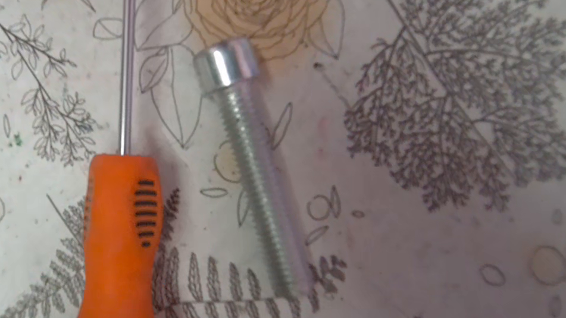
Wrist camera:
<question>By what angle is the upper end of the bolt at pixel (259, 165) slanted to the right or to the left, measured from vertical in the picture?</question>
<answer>left by 18°</answer>
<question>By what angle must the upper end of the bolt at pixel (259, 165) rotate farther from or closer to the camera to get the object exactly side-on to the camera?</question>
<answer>turn it farther from the camera by 2°</answer>
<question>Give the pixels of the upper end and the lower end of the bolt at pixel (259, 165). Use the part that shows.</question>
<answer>(220, 42) and (301, 296)</answer>
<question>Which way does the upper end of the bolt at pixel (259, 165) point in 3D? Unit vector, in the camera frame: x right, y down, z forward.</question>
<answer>[-0.30, -0.95, -0.03]</answer>
